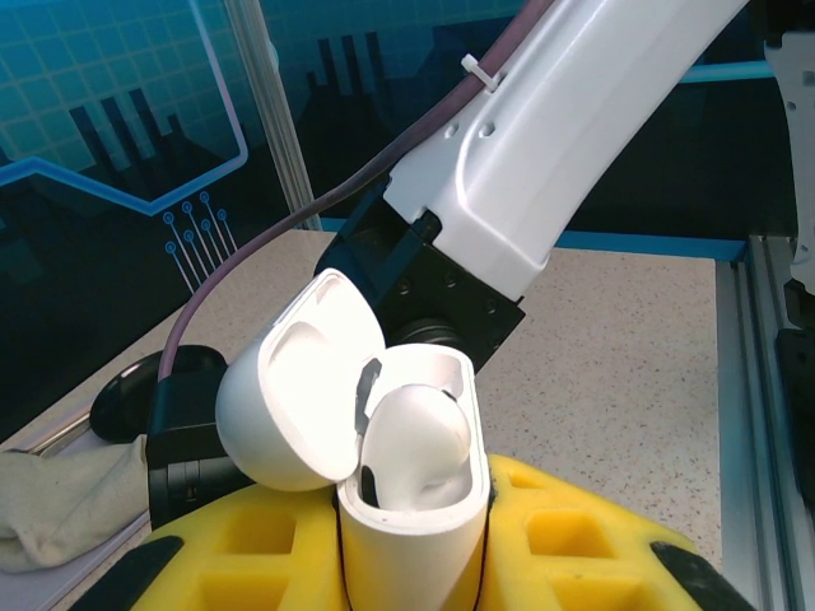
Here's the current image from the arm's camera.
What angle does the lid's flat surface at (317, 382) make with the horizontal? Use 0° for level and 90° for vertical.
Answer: 57 degrees
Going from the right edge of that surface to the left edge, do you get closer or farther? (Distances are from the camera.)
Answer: closer
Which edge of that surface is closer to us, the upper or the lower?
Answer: the lower edge
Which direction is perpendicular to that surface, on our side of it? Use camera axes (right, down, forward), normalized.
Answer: (0.75, -0.42, -0.51)
